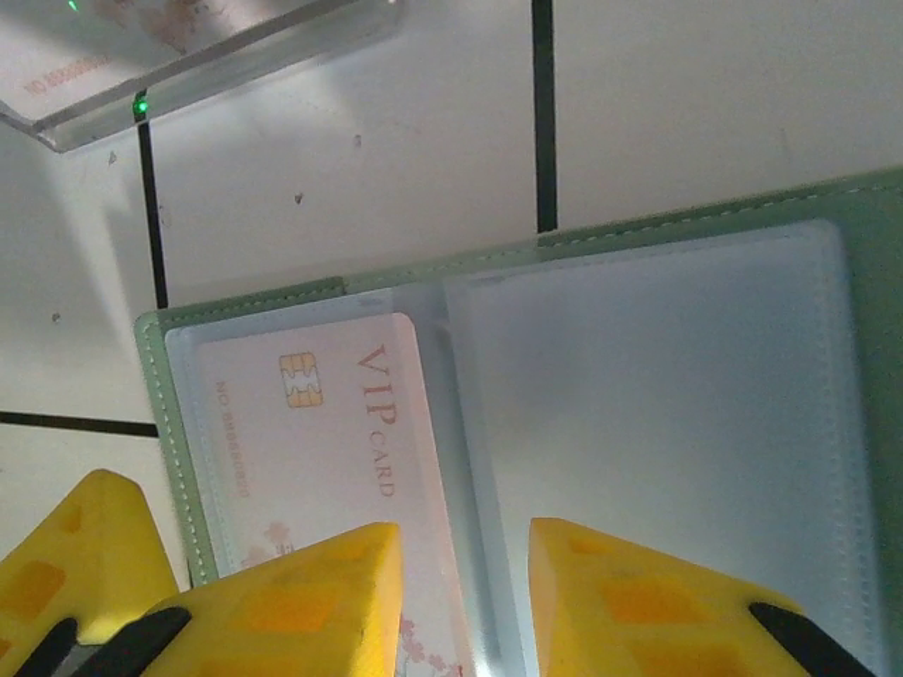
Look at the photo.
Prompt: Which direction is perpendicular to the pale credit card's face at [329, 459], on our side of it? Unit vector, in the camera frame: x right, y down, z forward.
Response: x=-0.36, y=0.13, z=-0.92

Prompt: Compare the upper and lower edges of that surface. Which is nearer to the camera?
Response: upper

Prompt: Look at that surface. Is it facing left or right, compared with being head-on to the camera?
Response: left

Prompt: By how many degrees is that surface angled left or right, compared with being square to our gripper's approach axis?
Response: 22° left

